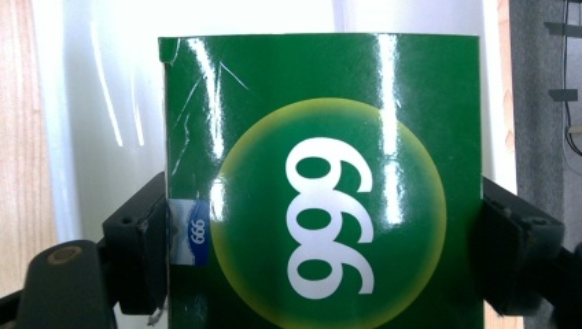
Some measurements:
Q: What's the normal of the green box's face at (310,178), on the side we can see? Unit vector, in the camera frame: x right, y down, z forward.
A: [0.00, 0.05, -1.00]
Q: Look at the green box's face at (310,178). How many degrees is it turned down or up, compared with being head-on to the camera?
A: 6 deg down
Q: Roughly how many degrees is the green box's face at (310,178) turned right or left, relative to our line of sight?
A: 4 deg right
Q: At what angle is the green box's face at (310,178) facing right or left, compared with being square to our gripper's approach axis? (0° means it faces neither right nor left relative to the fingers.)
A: 1 deg left
